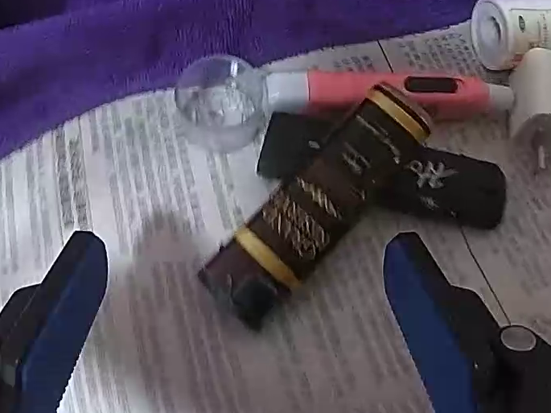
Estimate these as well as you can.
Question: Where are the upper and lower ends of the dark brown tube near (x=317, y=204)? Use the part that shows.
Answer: (x=406, y=97) and (x=224, y=306)

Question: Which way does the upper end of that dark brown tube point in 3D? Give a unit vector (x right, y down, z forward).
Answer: [0.67, -0.73, 0.13]

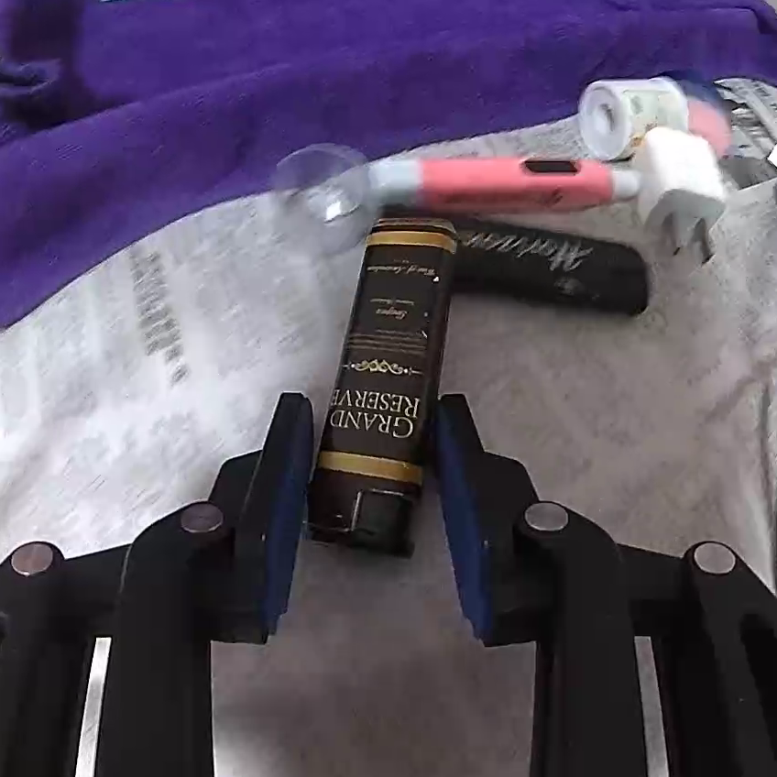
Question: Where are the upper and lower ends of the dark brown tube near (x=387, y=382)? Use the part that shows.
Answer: (x=412, y=215) and (x=360, y=548)

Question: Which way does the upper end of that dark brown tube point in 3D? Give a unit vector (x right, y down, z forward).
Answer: [0.14, -0.94, 0.32]

